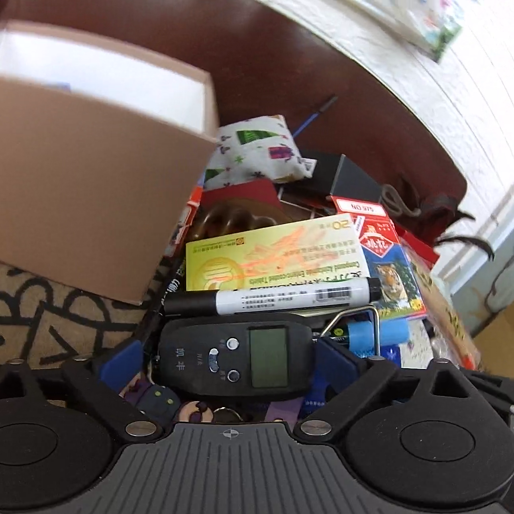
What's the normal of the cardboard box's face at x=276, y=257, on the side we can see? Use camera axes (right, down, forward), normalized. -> [-0.23, -0.55, -0.81]
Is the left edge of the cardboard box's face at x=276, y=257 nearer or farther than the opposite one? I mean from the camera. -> Farther.
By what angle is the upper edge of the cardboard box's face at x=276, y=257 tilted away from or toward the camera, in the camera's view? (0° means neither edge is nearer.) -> 33 degrees away from the camera.
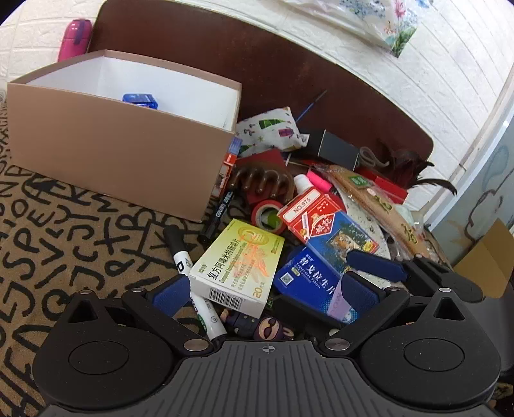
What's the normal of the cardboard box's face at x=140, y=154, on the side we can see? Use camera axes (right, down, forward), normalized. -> [0.04, 0.66, -0.75]
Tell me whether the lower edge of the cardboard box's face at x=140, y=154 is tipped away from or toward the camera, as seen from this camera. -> Away from the camera.
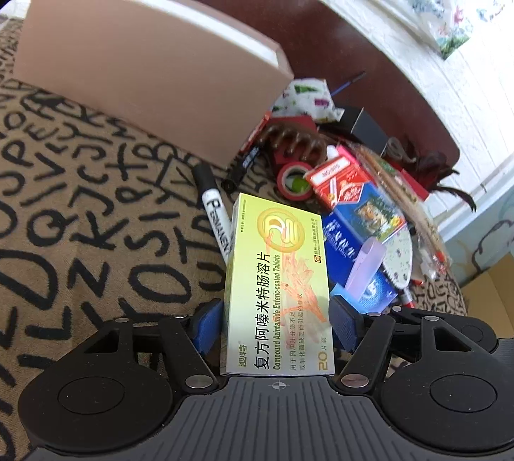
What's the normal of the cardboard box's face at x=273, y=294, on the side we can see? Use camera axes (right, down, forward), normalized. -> [0.32, -0.51, -0.80]
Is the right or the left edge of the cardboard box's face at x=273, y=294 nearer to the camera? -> The left edge.
